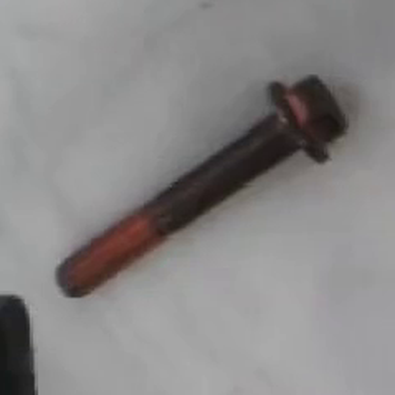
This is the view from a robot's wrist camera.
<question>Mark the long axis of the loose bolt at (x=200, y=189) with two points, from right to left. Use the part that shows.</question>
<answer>(x=335, y=96) and (x=58, y=287)</answer>
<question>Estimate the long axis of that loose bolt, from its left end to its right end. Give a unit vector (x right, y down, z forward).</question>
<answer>[0.79, -0.54, -0.29]</answer>
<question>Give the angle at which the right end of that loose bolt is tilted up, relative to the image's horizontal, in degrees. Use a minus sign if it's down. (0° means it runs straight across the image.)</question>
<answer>35</answer>
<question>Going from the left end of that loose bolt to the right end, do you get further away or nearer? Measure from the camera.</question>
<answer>Nearer</answer>
